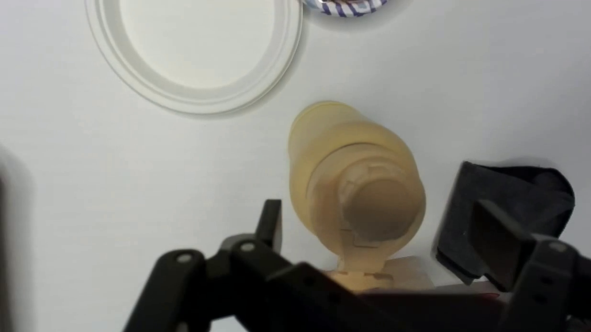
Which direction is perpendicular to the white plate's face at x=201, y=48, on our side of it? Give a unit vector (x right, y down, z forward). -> (-0.01, 0.24, -0.97)
